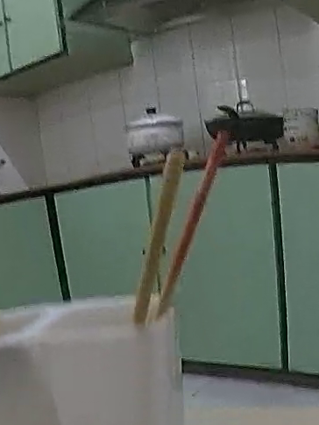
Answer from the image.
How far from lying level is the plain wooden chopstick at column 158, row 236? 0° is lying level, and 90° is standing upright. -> 57 degrees
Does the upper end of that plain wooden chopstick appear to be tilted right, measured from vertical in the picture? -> yes
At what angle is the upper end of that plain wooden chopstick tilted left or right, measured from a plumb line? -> right by 19 degrees
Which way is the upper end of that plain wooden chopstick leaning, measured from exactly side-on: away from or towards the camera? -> towards
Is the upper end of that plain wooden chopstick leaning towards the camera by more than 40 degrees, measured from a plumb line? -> no
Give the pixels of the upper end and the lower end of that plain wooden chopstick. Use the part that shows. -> column 179, row 150 and column 137, row 324
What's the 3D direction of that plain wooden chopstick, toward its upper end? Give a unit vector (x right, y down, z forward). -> (0.19, -0.85, -0.49)
